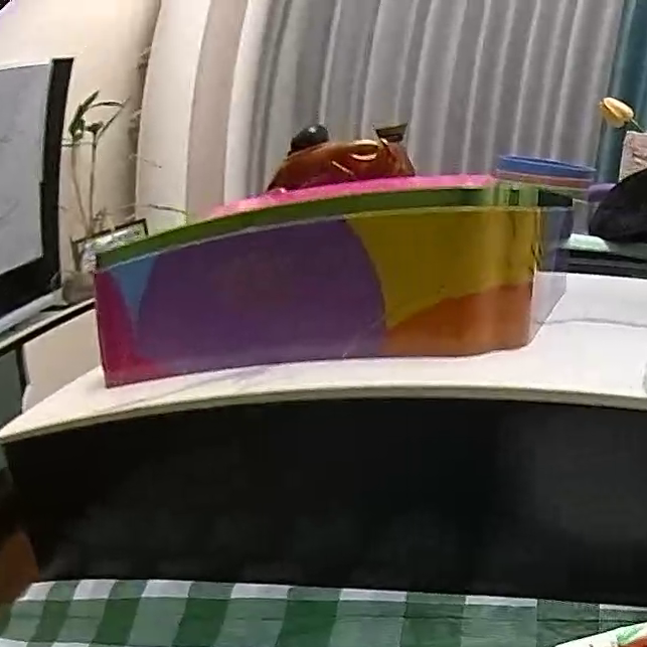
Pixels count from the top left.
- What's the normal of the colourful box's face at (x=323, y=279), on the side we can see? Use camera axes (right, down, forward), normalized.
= [-0.41, 0.21, -0.89]
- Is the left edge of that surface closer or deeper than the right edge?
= Deeper.
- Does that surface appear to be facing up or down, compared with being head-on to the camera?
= Down.
